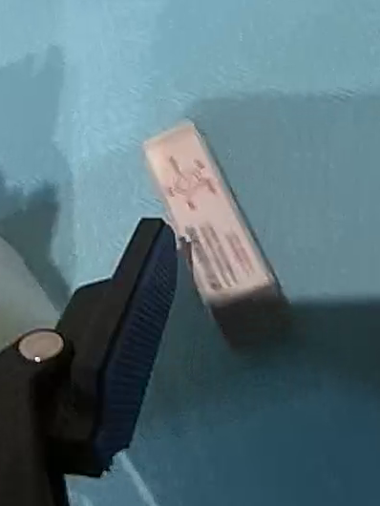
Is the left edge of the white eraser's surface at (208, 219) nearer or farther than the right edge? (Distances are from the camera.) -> Farther.
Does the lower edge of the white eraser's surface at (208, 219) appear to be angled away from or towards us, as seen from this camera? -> Towards.
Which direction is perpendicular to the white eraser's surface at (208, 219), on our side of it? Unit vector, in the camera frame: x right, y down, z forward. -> (-0.31, -0.33, -0.89)
